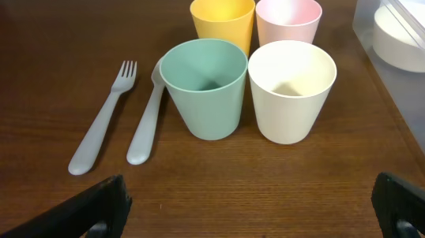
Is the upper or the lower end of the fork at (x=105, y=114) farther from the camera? the upper end
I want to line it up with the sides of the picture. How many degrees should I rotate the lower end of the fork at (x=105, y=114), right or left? turn it 27 degrees right
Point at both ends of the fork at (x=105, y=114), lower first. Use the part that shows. (x=75, y=175) and (x=133, y=61)
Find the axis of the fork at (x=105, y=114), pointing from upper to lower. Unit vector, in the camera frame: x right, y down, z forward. [-0.09, 0.77, -0.64]
